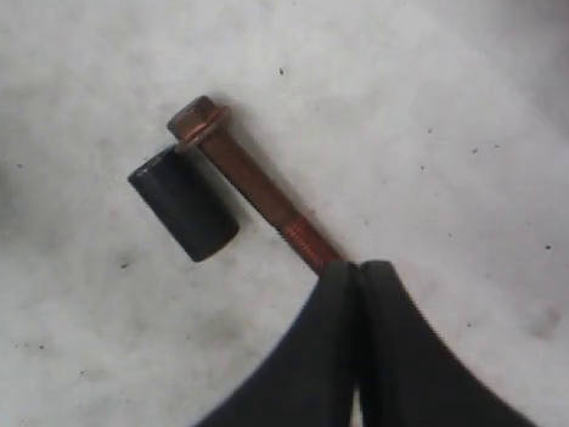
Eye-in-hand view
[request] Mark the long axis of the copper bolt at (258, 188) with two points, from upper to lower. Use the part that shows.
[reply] (184, 108) and (331, 268)
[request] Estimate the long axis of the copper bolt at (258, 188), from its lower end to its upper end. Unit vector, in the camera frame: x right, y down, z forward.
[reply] [-0.64, -0.70, -0.33]
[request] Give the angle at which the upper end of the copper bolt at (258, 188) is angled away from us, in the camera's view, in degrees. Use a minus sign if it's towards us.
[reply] -16
